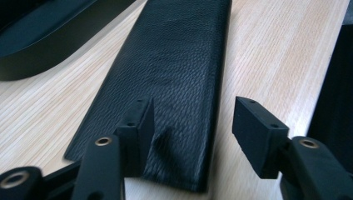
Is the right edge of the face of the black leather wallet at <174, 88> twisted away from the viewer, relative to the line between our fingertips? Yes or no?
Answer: No
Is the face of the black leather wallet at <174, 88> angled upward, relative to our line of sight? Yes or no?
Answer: Yes
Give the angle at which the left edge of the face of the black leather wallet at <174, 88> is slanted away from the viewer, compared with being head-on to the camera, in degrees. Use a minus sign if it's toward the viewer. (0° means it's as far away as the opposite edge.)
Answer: 12
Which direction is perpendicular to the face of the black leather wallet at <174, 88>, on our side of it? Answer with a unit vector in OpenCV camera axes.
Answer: (-0.17, -0.50, -0.85)
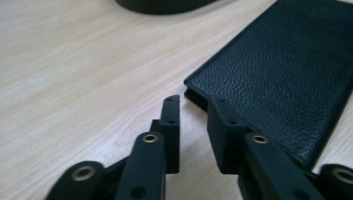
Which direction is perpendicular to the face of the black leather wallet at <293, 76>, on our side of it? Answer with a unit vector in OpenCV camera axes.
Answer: (-0.04, -0.55, -0.84)
